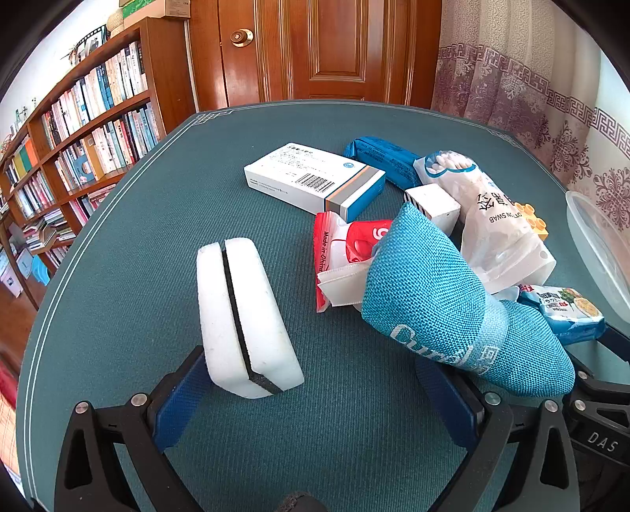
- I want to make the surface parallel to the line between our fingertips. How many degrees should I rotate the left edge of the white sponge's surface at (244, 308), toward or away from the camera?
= Turn it toward the camera by 3 degrees
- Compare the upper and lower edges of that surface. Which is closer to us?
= The lower edge
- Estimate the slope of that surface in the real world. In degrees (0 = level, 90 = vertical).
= 2 degrees
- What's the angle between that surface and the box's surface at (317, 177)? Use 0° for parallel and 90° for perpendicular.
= 2 degrees
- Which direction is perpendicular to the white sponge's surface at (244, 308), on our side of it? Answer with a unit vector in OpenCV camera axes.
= (-0.05, -0.64, -0.77)
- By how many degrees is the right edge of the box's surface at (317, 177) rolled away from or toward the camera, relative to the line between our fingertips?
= Toward the camera by 1 degree
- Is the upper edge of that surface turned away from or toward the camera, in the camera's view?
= Away from the camera
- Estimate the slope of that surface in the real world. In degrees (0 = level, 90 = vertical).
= 1 degree
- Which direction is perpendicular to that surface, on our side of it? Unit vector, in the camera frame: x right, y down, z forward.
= (-0.01, -0.64, -0.77)
